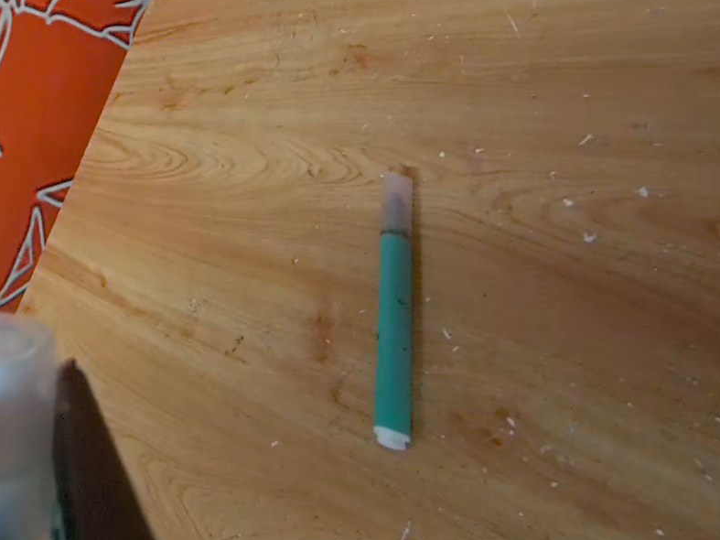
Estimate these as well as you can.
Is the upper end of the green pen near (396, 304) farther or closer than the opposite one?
Farther.

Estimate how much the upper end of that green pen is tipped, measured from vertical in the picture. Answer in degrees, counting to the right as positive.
1

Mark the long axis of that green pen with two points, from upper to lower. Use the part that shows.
(398, 172) and (394, 450)

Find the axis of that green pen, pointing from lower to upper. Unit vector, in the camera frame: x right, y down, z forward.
[0.11, -0.93, 0.35]

